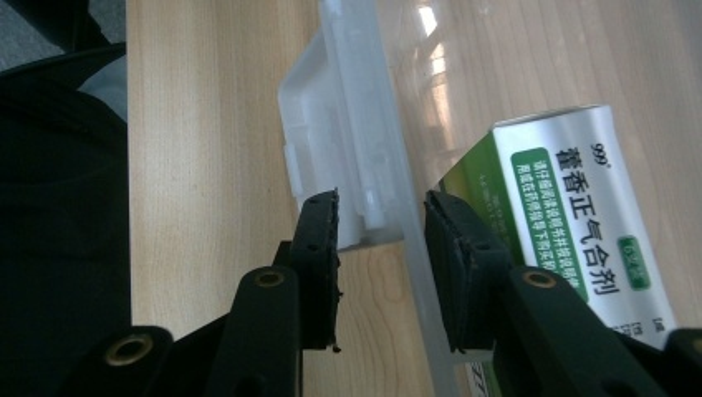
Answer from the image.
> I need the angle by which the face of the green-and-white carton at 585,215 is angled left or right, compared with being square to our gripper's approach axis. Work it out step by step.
Normal (right, down, forward): (-0.11, -0.14, -0.98)
Fingers: (-0.01, -0.31, 0.95)
Result: 8 degrees left
